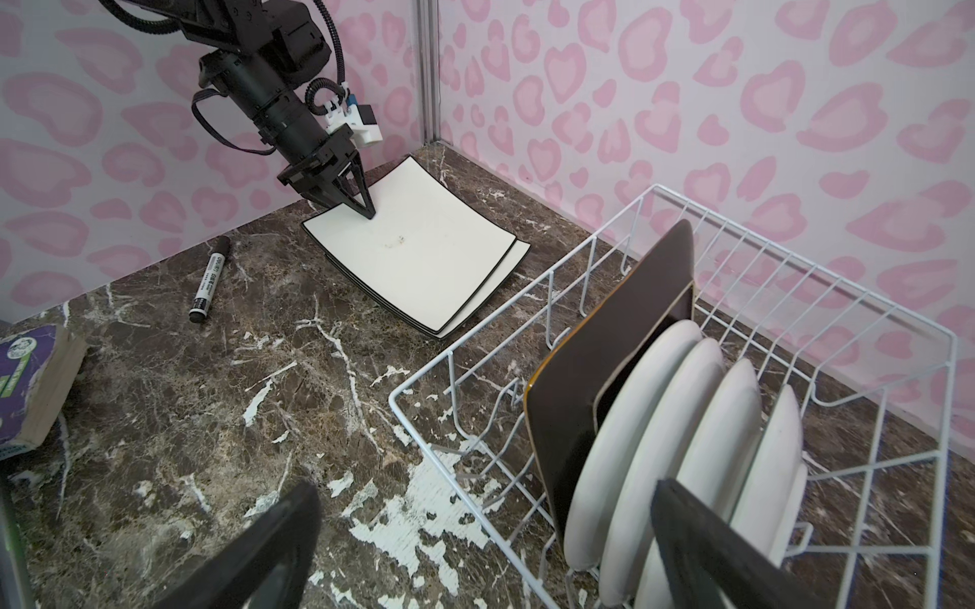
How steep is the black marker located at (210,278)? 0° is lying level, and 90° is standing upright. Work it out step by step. Ends: upper (226,236); lower (194,323)
Axis, lower to upper (right, down, forward): x=-0.25, y=-0.73, z=0.64
Up: x=0.08, y=-0.64, z=-0.76
Result: 2 deg
